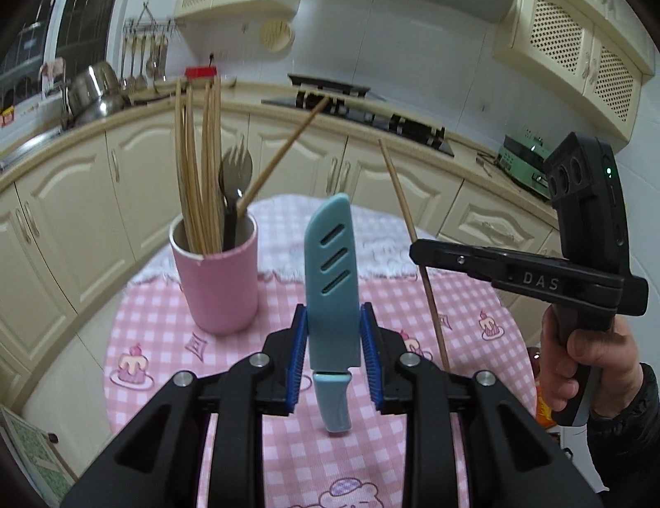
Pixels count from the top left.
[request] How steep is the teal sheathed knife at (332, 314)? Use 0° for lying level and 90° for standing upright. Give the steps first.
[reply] Ends: lower (333, 432); upper (331, 194)
Axis, upper to lower (right, down, forward): (0.01, 0.97, 0.22)
Up: (0.19, -0.74, -0.65)
Result: 60°
